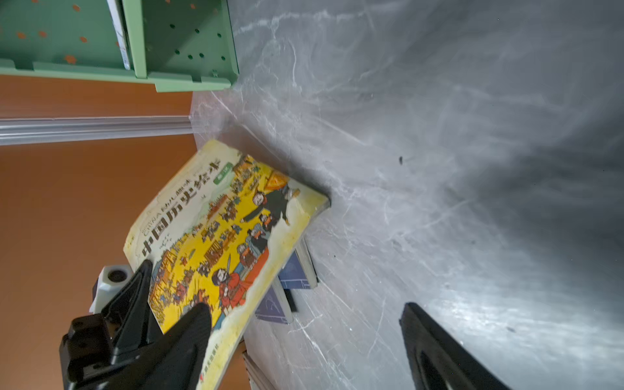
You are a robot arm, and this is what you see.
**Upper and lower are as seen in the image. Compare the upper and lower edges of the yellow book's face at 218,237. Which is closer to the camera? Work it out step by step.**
Normal (right, down, forward): [-0.39, -0.41, -0.82]
Result: Lower

